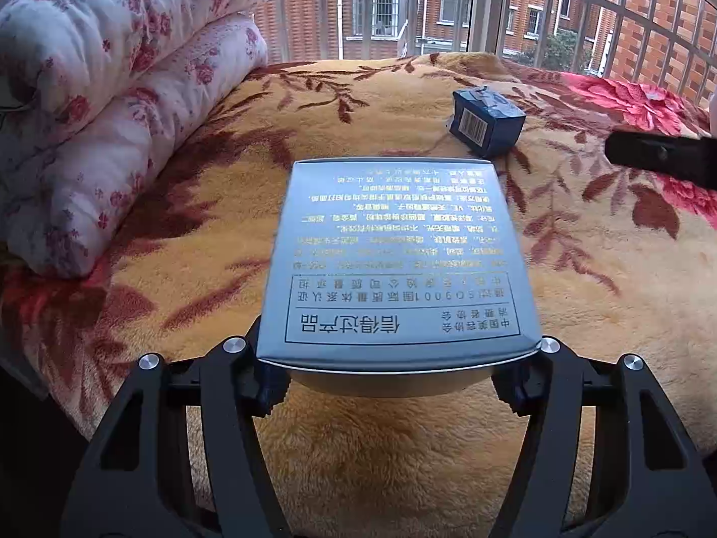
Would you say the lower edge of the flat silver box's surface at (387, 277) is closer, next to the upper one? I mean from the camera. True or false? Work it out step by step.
Normal (right, down, forward): x=-0.03, y=-0.43, z=-0.90
Result: true
